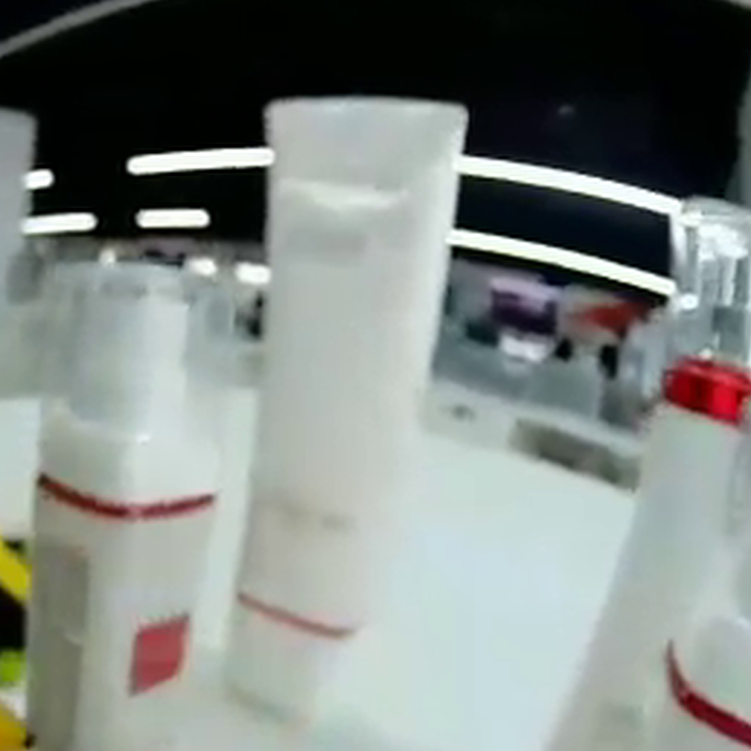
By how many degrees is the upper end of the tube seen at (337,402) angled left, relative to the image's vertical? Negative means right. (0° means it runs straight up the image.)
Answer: -9
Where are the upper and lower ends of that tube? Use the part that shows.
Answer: (365,89) and (268,713)
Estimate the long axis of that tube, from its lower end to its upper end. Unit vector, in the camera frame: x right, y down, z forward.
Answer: (0.18, -0.98, 0.00)
